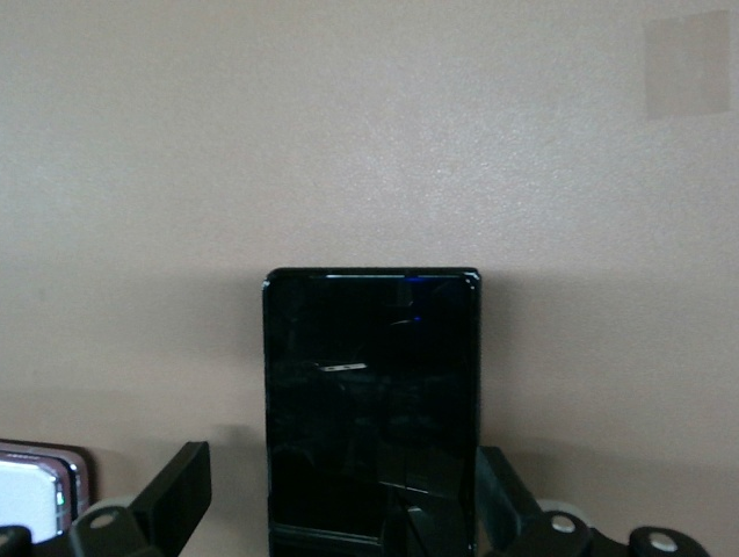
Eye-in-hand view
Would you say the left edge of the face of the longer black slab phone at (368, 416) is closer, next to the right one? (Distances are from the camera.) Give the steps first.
Normal (right, down, forward): x=-0.14, y=0.06, z=-0.99
Result: No.
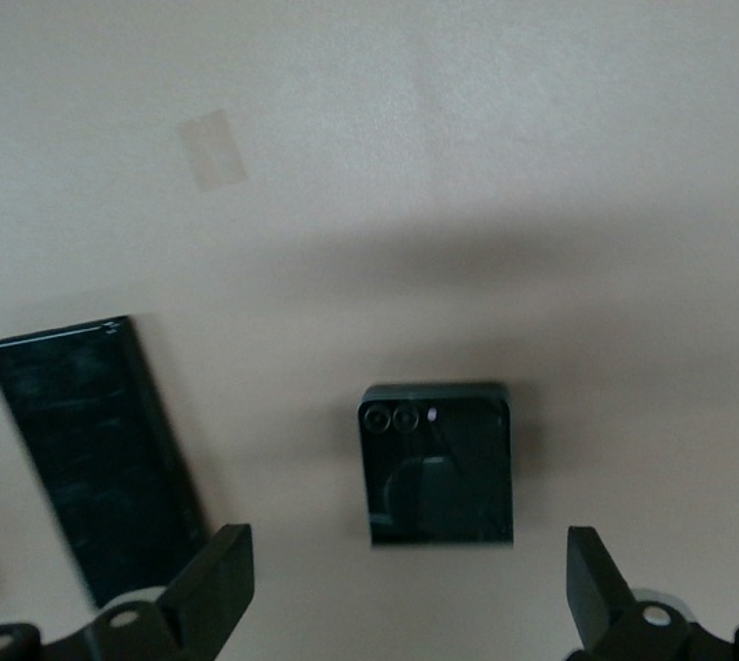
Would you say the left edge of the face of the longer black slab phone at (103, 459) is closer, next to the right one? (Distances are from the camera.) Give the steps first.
Normal (right, down, forward): x=-0.17, y=0.27, z=-0.95
Result: No.
